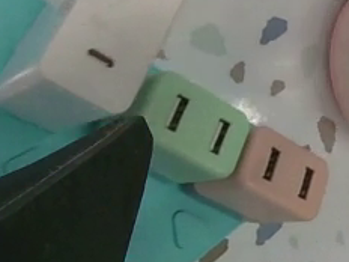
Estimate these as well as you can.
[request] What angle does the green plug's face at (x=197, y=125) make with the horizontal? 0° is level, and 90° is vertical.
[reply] 12°
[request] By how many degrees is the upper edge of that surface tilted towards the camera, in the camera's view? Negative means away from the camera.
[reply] -6
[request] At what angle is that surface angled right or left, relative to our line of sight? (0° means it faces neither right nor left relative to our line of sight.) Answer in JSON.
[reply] {"direction": "right", "degrees": 31}
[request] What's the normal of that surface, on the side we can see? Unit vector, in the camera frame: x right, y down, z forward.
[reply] [0.48, -0.08, -0.88]
